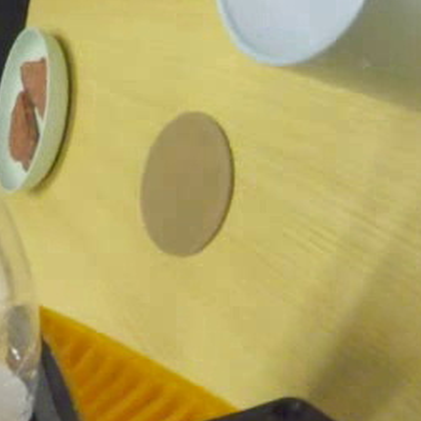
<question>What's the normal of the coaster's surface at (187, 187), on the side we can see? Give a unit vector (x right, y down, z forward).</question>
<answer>(-0.78, -0.04, -0.62)</answer>
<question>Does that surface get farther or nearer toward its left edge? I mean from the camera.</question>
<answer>farther</answer>
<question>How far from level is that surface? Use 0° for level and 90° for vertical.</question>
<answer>2 degrees</answer>
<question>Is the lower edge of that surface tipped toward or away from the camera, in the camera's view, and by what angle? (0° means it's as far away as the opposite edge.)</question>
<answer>6 degrees toward</answer>
